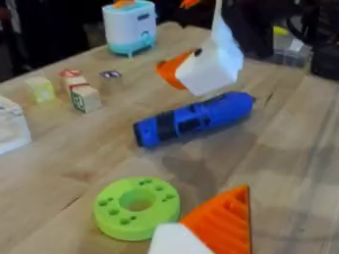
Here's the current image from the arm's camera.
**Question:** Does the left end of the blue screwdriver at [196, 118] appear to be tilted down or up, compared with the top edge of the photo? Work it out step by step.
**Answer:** Ends: left [135, 137]; right [255, 100]
Result: Down.

